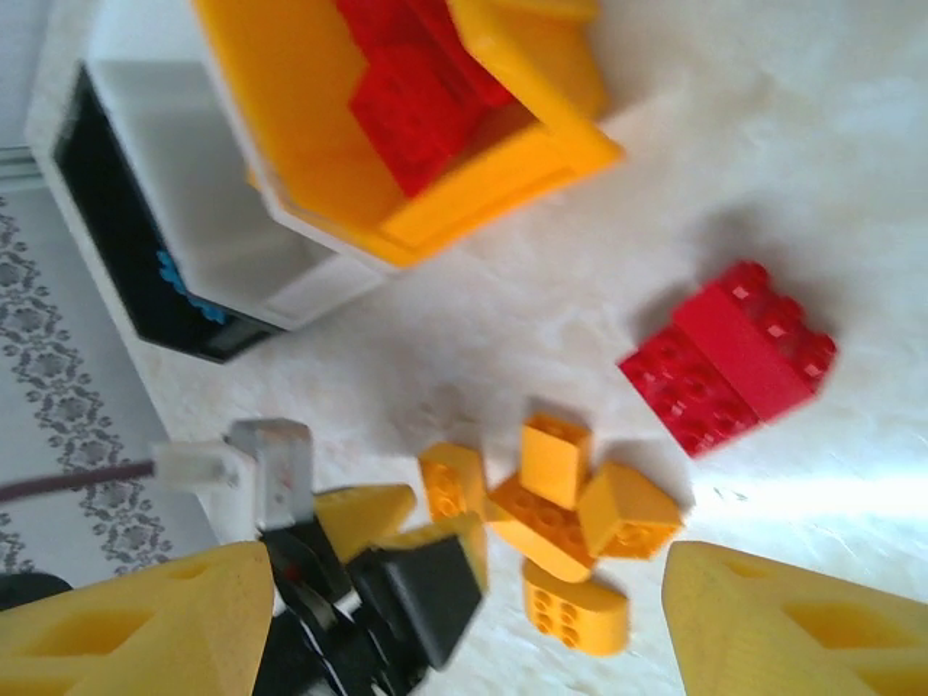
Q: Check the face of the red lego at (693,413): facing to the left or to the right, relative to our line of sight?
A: Left.
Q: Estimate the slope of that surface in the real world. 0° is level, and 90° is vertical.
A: 2 deg.
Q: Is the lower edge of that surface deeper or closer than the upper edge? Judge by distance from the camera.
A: Deeper.
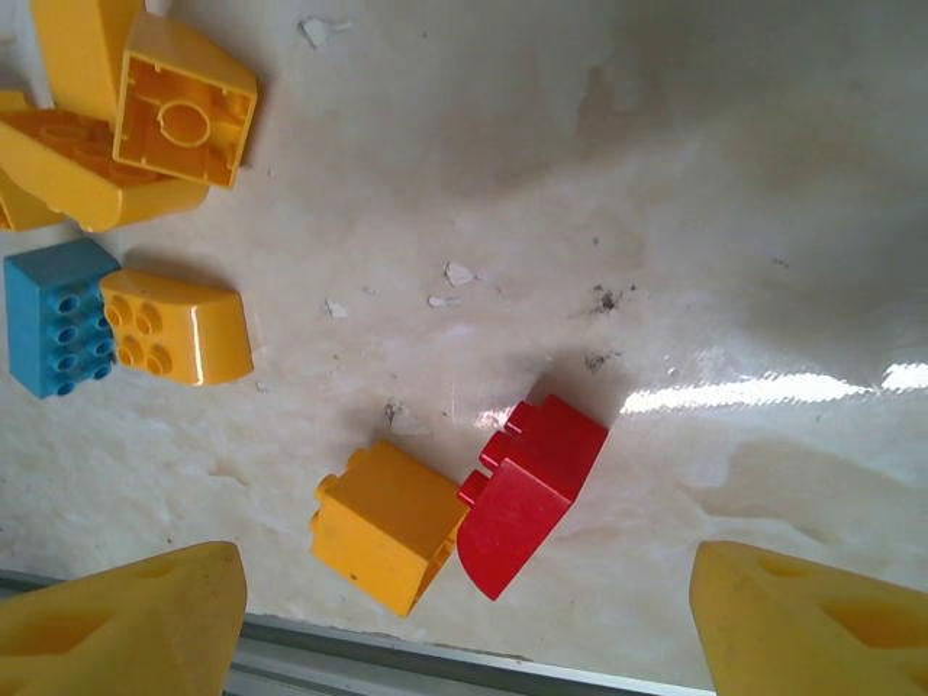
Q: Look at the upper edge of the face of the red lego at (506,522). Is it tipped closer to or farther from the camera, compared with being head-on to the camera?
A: Closer.
